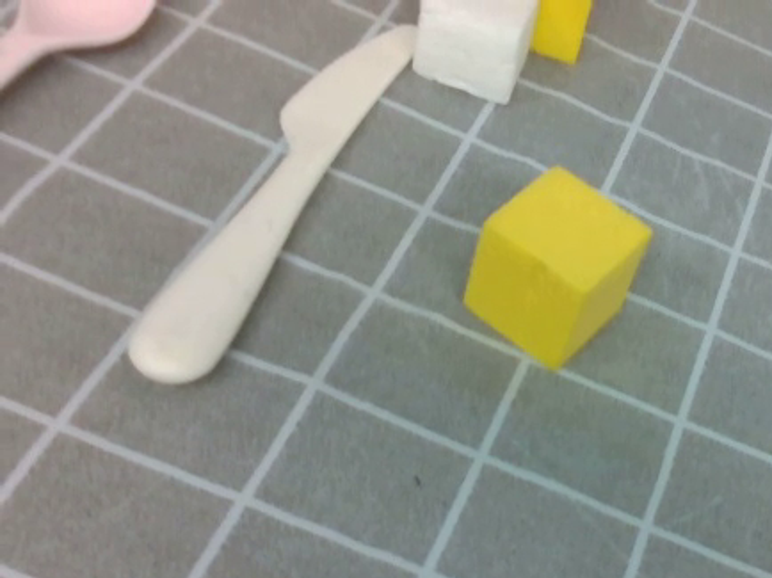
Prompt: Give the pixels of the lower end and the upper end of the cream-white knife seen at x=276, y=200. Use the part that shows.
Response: x=158, y=383 and x=395, y=12

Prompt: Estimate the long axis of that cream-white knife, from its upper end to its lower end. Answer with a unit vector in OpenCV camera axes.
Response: (-0.32, 0.64, -0.70)

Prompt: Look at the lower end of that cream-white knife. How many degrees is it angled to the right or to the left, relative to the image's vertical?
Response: to the left by 33°

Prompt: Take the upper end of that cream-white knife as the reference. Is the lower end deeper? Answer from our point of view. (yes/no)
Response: no

